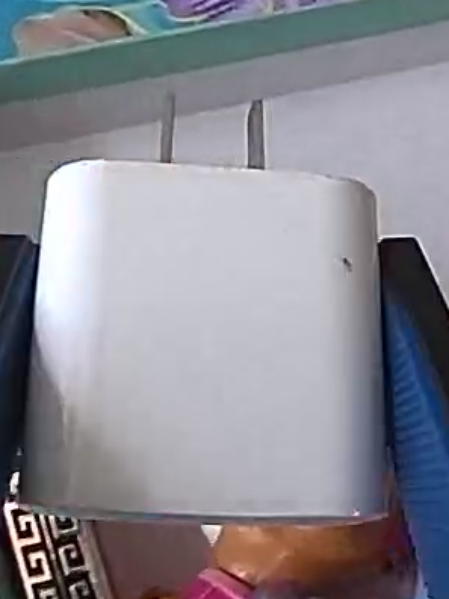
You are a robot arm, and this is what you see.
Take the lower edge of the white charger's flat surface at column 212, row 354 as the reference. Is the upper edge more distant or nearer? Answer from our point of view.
More distant
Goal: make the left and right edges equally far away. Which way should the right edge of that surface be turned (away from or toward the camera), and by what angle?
Turn it toward the camera by 7°
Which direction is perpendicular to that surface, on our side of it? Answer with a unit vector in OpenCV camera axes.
x=0.14, y=-0.23, z=-0.96
